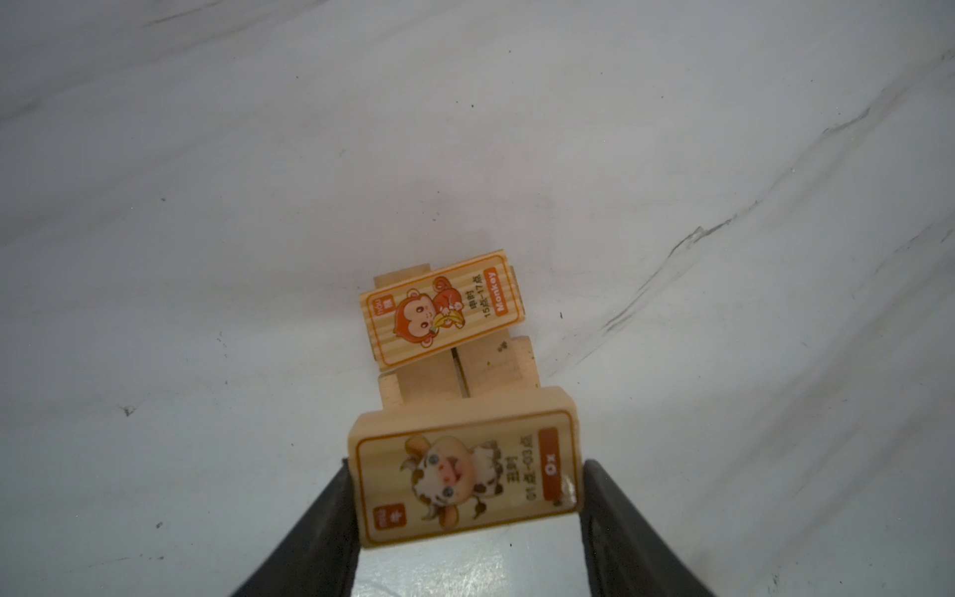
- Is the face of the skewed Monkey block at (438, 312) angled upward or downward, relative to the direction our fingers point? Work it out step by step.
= Normal (right, down, forward): (0.17, -0.06, -0.98)
Fingers: (-0.02, -0.47, 0.88)
Result: up
